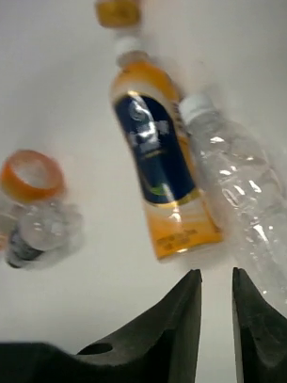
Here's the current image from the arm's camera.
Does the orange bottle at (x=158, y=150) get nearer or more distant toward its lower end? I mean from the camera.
nearer
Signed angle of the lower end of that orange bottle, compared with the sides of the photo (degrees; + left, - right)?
-15
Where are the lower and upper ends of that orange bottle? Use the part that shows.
(x=186, y=251) and (x=127, y=35)
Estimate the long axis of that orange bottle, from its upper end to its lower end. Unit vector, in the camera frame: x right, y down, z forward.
(0.24, 0.94, -0.25)
